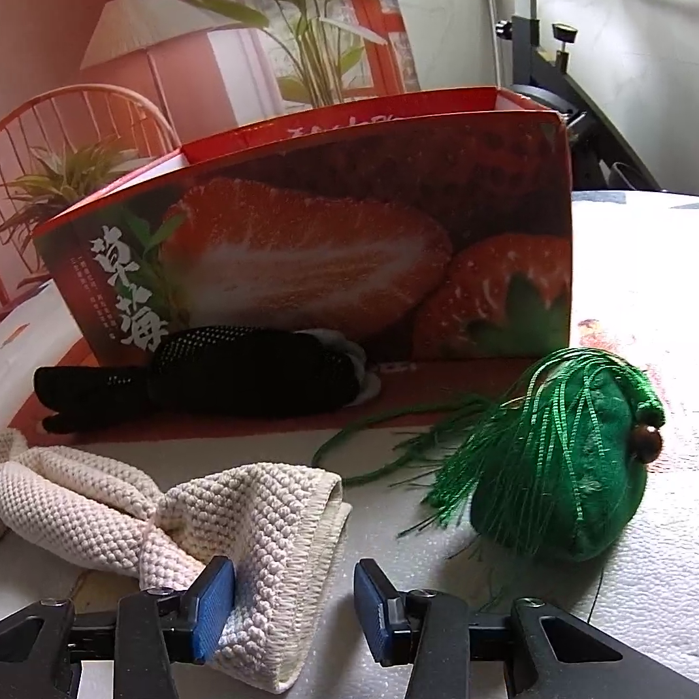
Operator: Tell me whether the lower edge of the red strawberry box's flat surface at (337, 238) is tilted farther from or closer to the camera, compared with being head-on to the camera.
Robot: Farther from the camera.
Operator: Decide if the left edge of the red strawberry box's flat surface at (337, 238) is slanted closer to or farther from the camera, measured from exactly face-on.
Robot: Farther from the camera.
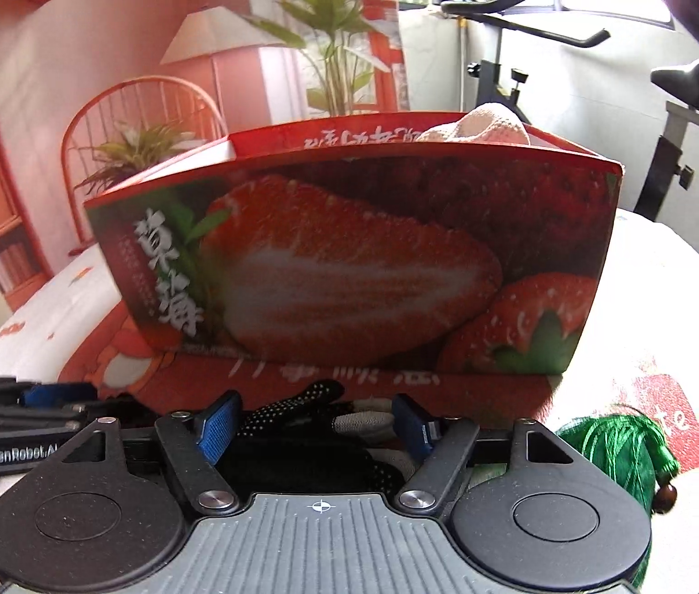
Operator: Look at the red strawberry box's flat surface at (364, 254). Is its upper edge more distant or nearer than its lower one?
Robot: Nearer.
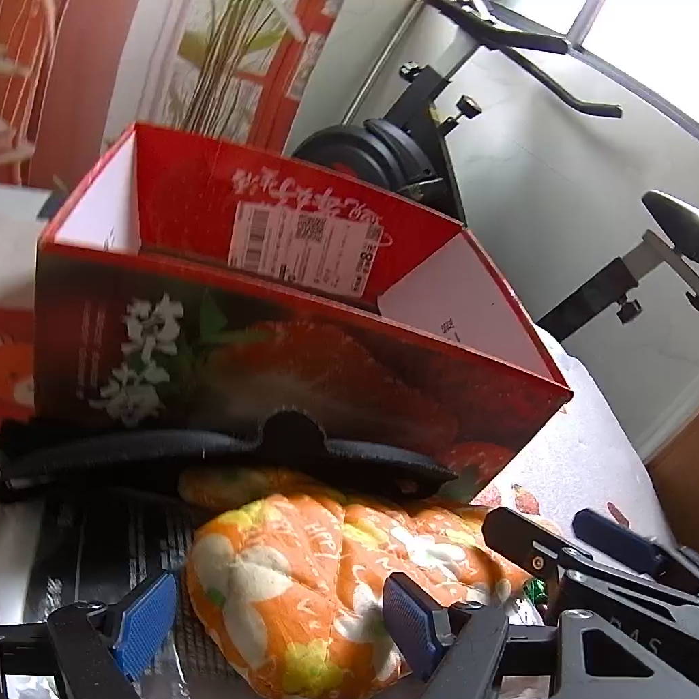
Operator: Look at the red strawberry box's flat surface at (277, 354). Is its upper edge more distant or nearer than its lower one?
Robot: Nearer.
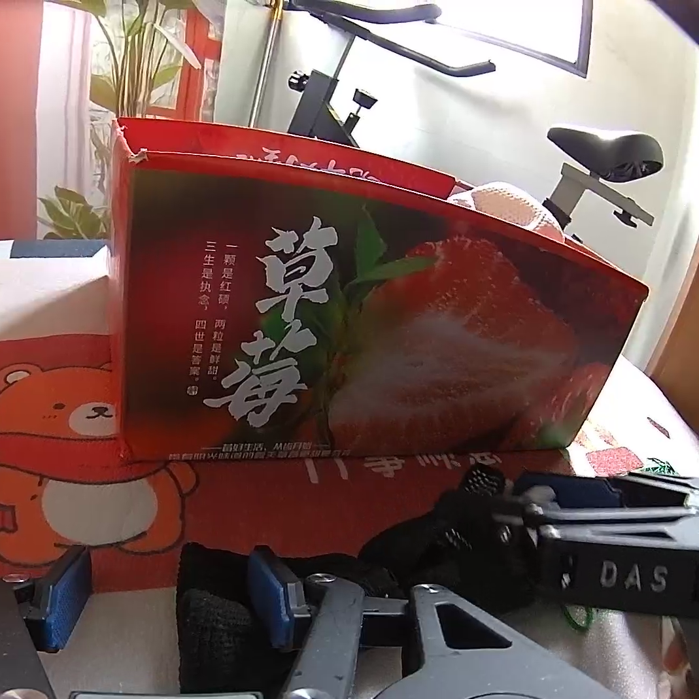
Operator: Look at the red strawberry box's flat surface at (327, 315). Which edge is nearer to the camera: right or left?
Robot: The left edge.
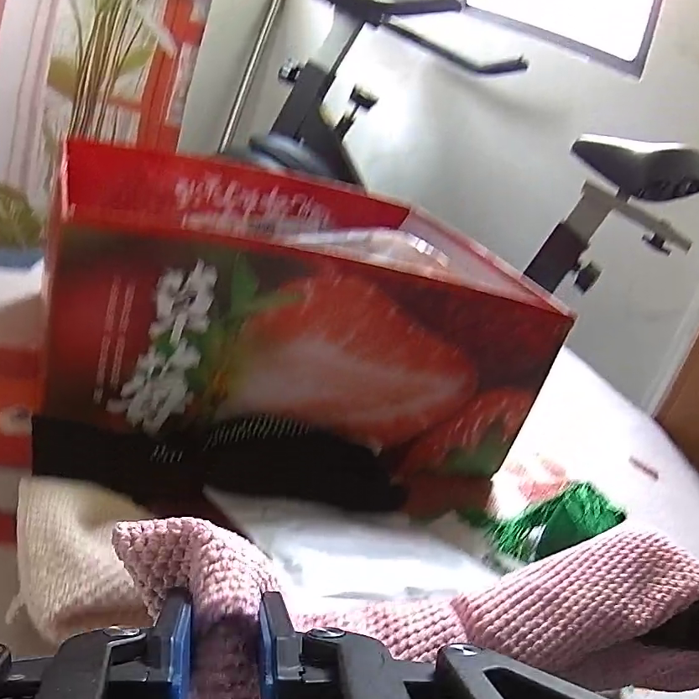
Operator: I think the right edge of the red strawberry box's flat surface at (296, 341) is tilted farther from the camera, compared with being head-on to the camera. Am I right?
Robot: Yes.
